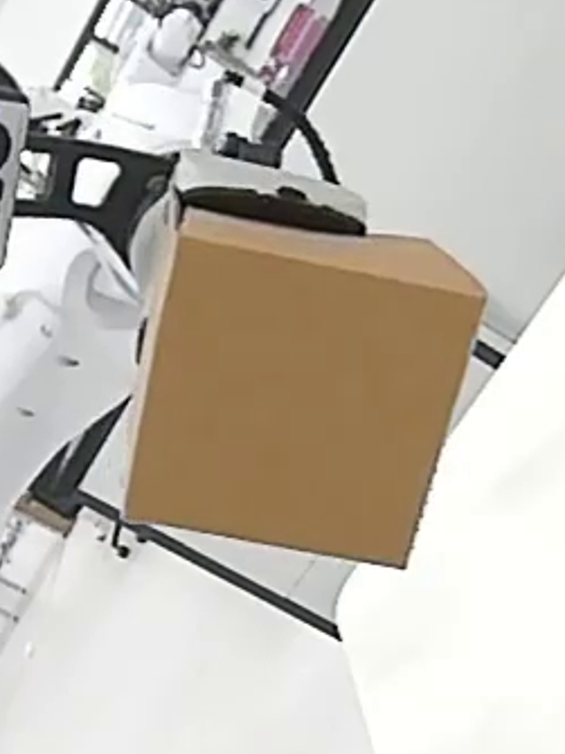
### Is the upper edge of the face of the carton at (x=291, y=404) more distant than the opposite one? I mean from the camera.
no

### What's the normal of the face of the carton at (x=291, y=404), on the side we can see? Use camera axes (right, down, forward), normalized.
x=0.06, y=0.30, z=-0.95

